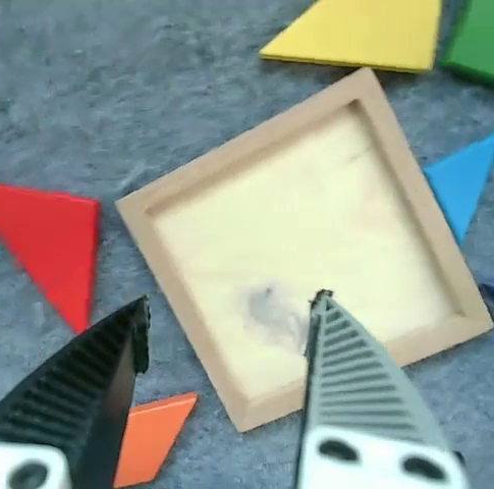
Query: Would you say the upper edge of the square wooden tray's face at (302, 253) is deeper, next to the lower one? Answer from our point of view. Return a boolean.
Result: false
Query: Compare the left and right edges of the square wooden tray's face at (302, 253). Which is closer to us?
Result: the left edge
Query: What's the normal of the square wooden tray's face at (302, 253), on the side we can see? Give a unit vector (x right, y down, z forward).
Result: x=0.07, y=0.14, z=-0.99
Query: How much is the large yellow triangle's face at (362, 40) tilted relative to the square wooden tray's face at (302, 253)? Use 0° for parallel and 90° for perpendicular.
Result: 1°
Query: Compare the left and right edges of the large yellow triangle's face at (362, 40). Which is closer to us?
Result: the left edge
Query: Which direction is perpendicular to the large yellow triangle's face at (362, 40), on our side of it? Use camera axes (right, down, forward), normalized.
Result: x=0.07, y=0.12, z=-0.99
